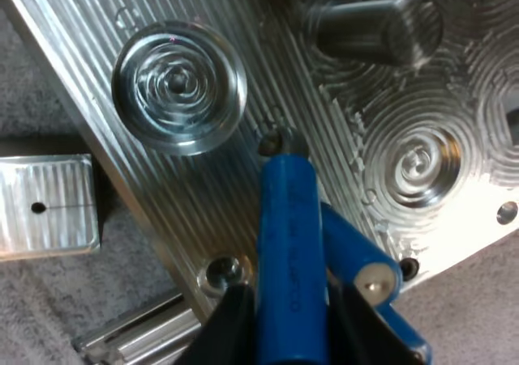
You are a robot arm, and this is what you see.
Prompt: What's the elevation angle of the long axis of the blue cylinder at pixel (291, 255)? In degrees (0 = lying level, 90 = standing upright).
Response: 65°

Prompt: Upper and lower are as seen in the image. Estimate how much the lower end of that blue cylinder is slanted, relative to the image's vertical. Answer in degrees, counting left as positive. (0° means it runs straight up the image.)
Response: -1

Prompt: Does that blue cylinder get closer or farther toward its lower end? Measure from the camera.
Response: closer

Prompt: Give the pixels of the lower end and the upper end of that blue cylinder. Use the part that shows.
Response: (292, 364) and (289, 154)

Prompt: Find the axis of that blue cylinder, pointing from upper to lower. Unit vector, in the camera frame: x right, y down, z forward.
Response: x=-0.04, y=0.60, z=-0.80

